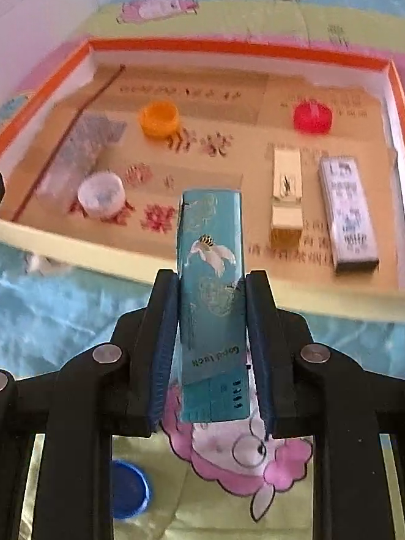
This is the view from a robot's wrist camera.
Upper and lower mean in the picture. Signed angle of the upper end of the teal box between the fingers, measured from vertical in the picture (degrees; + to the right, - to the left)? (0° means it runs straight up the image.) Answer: -1
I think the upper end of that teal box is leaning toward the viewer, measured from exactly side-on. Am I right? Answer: no
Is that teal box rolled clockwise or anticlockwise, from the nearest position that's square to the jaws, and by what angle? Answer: 2° anticlockwise
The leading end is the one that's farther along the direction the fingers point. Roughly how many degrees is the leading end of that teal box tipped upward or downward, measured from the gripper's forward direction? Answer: 49° upward
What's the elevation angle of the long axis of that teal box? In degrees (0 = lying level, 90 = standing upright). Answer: 17°
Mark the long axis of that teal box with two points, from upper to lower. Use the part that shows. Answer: (209, 188) and (215, 423)
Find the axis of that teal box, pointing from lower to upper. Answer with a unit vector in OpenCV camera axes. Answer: x=-0.01, y=-0.97, z=0.23
